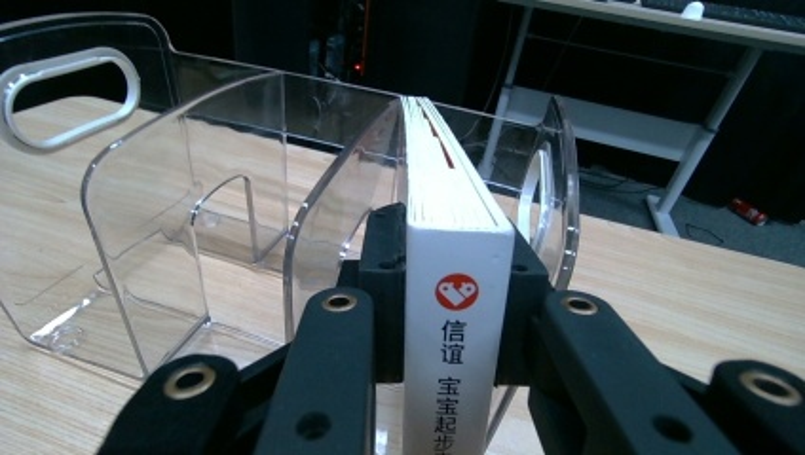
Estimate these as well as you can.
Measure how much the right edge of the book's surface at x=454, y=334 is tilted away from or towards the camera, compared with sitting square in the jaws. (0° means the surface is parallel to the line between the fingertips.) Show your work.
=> Normal (right, down, forward): x=0.03, y=0.37, z=-0.93
Line between the fingertips: x=1.00, y=0.01, z=0.01
Result: away from the camera by 1°
